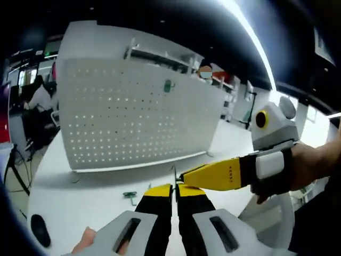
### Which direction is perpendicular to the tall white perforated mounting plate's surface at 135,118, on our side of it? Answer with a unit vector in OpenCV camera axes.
x=0.52, y=0.37, z=-0.77

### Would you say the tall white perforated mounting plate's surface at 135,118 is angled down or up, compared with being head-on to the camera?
Down.

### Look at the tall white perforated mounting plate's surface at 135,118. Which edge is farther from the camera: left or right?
Right.

